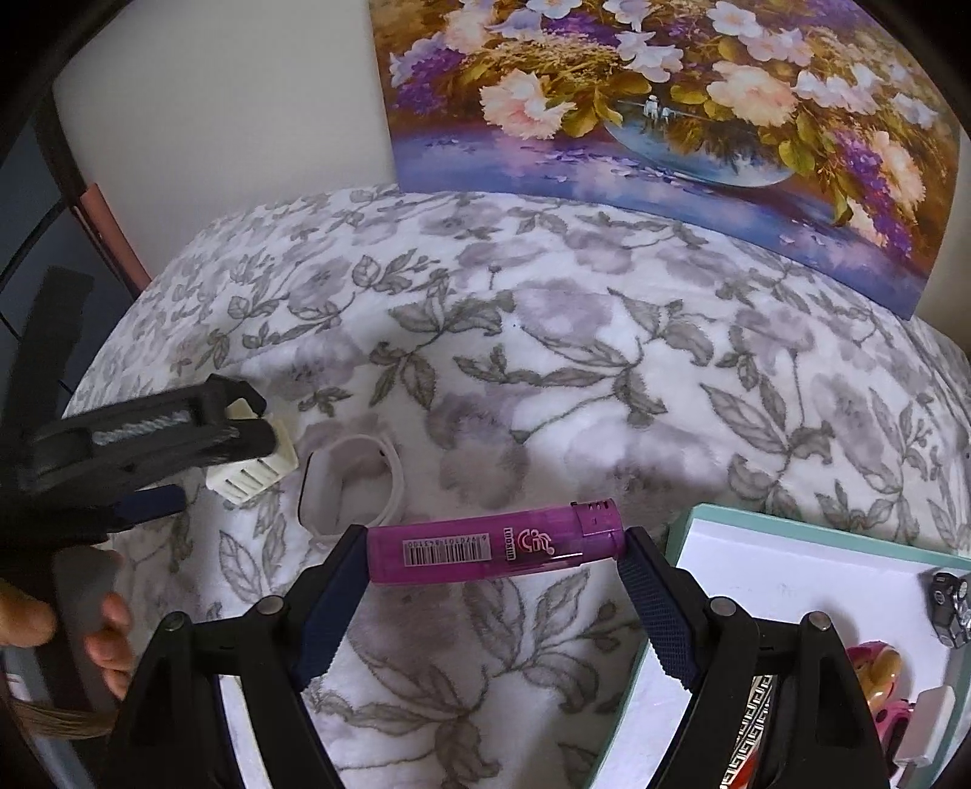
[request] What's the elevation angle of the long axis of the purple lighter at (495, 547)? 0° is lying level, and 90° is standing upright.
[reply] 4 degrees.
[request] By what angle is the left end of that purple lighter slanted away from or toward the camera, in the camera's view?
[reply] Away by 2 degrees.
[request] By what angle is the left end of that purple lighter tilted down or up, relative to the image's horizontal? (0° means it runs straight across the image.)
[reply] Down by 8 degrees.
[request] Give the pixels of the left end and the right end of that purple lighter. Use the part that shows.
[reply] (367, 559) and (622, 525)
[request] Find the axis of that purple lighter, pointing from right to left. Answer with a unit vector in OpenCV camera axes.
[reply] [-0.99, 0.14, 0.00]
